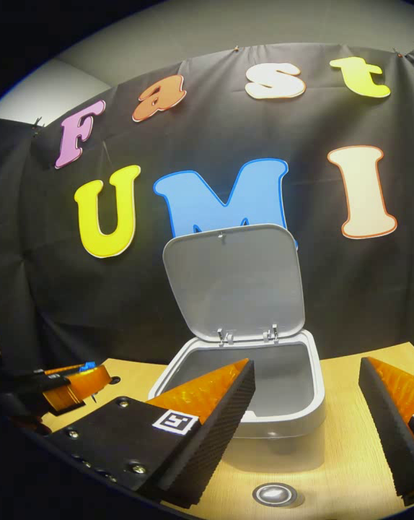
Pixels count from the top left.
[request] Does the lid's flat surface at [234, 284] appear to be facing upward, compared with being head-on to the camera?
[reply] No
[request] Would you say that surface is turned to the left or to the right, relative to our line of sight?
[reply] Left
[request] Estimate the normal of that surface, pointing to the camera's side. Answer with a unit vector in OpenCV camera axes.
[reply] [-0.25, 0.31, -0.92]
